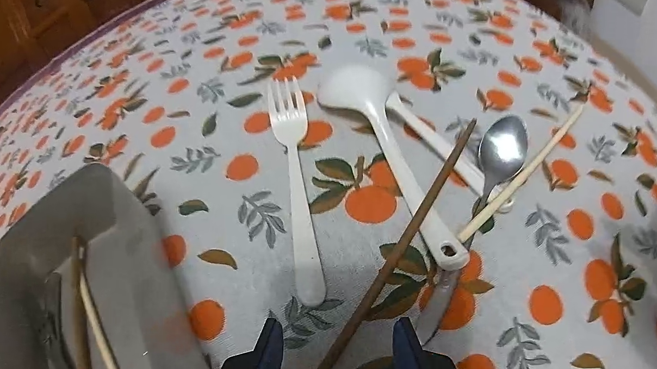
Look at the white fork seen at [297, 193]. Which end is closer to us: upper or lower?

lower

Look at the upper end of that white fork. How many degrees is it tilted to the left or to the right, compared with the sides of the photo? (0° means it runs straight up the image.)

8 deg left

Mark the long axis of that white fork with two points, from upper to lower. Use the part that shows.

[283, 79] and [314, 307]

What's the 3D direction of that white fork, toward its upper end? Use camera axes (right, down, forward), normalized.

[-0.16, -0.79, 0.60]

